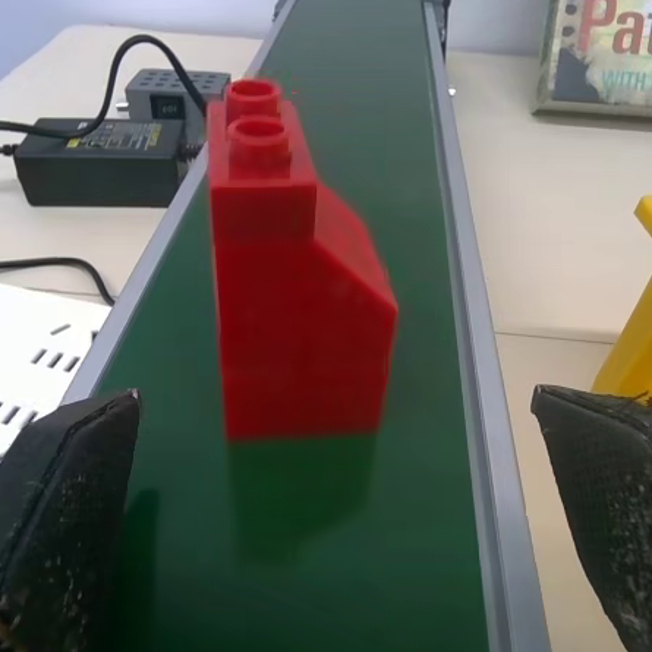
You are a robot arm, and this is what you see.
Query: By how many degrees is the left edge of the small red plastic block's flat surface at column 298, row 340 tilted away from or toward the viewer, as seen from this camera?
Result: toward by 5°
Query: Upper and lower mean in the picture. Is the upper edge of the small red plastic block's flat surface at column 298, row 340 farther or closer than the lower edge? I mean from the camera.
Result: closer
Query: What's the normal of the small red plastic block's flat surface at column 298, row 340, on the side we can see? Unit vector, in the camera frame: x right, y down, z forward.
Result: x=0.11, y=0.57, z=-0.81
